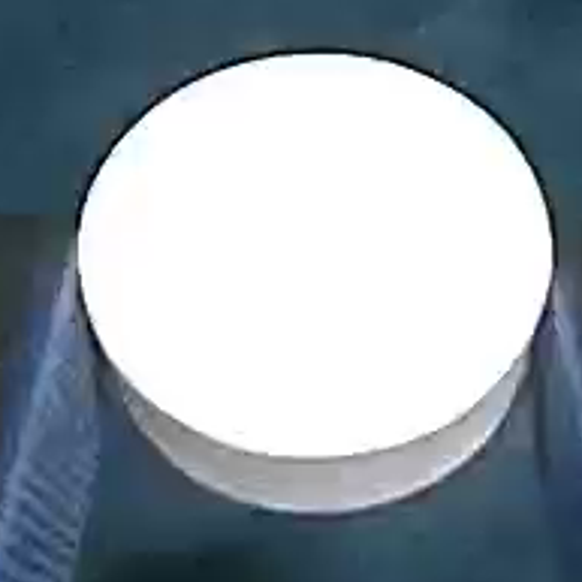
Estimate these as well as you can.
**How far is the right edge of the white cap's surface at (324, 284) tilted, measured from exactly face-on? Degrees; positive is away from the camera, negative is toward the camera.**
1

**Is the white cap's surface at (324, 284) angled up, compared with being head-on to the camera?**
yes

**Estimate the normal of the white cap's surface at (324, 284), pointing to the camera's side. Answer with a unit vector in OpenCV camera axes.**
(-0.01, -0.41, -0.91)

